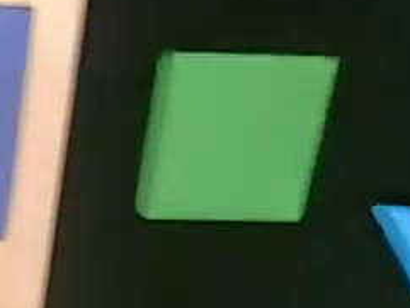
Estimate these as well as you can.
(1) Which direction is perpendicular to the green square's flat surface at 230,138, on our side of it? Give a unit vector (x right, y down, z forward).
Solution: (0.43, 0.18, -0.88)
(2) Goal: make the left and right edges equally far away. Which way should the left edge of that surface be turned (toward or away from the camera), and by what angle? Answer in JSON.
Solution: {"turn": "away", "degrees": 28}
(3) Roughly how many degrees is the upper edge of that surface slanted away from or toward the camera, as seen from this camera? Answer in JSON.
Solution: {"direction": "toward", "degrees": 11}
